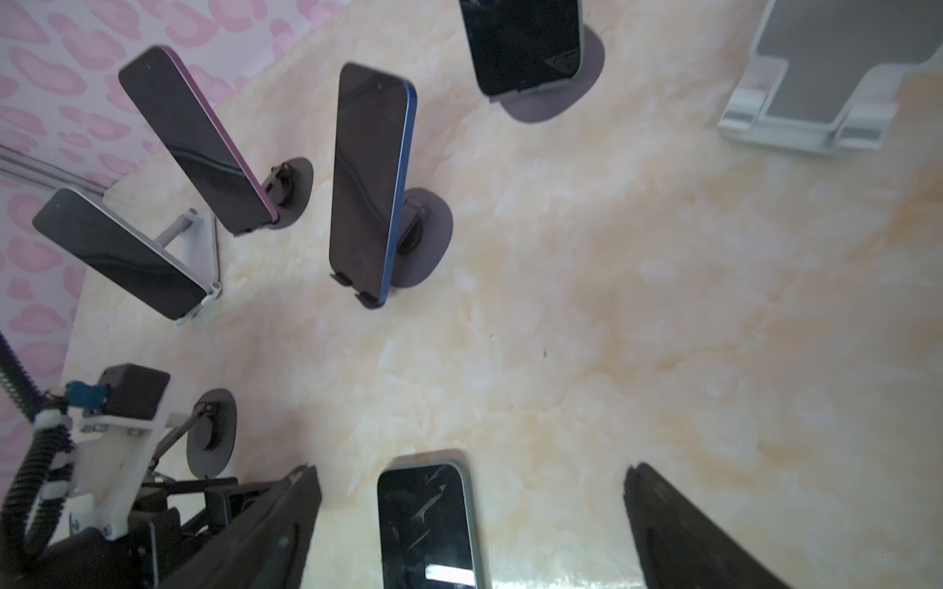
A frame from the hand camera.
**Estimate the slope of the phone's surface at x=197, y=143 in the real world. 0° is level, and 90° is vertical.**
51 degrees

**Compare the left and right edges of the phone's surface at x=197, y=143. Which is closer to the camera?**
Right

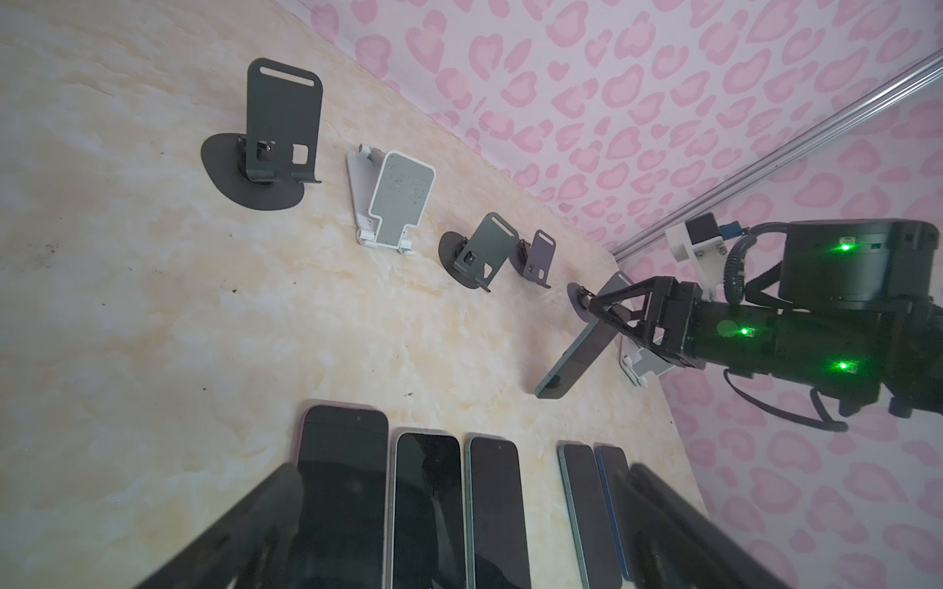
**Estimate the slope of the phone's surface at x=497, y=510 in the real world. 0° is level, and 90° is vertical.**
4 degrees

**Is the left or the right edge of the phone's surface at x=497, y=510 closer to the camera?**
Left

